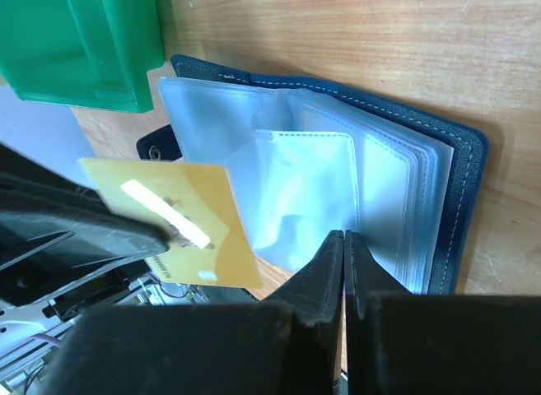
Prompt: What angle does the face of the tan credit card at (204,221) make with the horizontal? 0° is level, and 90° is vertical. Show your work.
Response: Normal (right, down, forward): (-0.09, 0.63, -0.77)
Up: (-0.78, 0.46, -0.42)
Result: 47 degrees.

